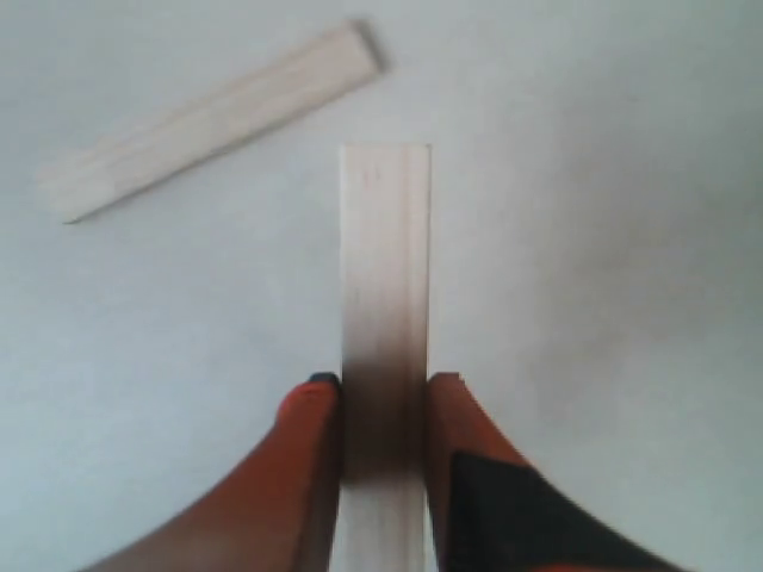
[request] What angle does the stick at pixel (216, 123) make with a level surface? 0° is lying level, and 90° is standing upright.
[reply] 1 degree
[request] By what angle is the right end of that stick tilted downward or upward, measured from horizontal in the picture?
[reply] up by 26 degrees
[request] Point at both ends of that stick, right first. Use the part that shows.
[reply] (370, 48) and (48, 203)
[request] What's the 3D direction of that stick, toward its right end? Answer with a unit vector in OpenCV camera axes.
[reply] [0.90, -0.43, -0.03]
